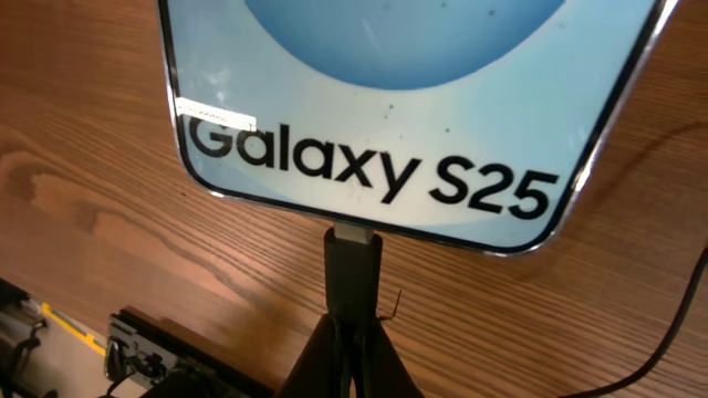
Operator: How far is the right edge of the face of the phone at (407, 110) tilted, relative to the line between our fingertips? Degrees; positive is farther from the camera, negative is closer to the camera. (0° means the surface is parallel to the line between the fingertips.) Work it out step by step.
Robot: Normal (right, down, forward): x=-0.20, y=0.43, z=-0.88
Line between the fingertips: x=1.00, y=0.01, z=0.00
Result: -11
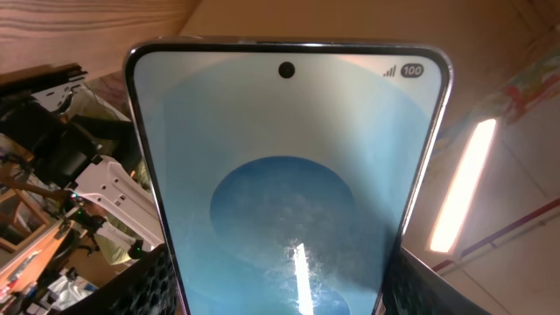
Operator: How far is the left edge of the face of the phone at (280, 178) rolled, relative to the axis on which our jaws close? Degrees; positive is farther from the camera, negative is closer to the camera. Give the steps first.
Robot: Normal (right, down, forward): x=-0.01, y=0.42, z=-0.91
Line between the fingertips: x=1.00, y=0.01, z=0.00
Result: 0
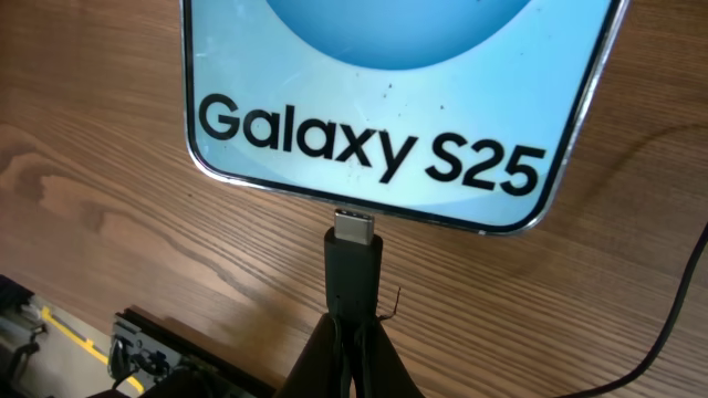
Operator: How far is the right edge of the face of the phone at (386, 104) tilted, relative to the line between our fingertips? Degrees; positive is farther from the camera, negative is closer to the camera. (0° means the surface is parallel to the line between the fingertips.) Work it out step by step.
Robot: Normal (right, down, forward): x=-0.17, y=0.28, z=-0.94
Line between the fingertips: x=1.00, y=0.01, z=0.00
Result: -10
